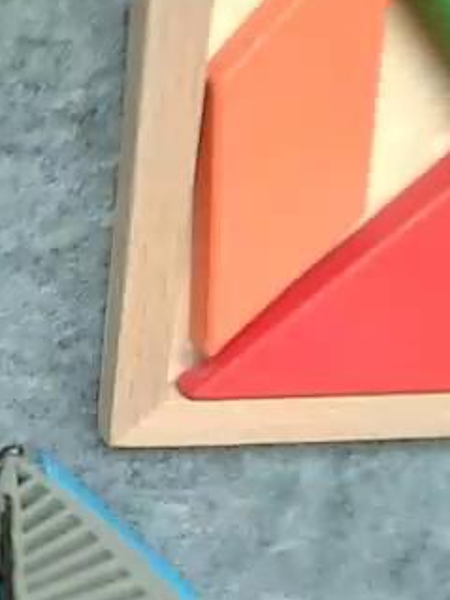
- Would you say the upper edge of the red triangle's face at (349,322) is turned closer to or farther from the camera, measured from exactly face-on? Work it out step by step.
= Normal (right, down, forward): [0.37, 0.35, -0.86]
Result: closer
